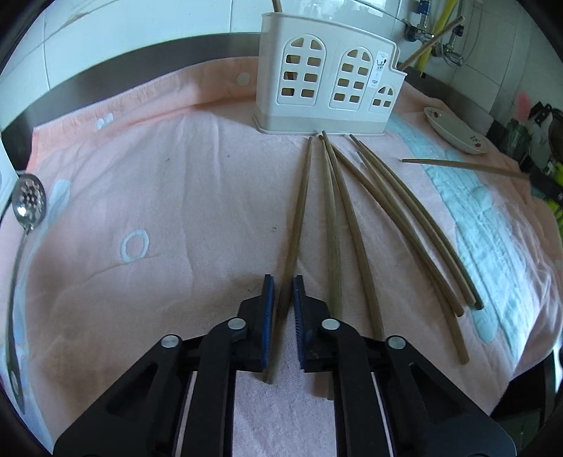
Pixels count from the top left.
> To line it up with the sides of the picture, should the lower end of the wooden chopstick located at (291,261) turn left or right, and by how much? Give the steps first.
Ends: lower (267,383); upper (311,136)
Result: Turn it 10 deg right
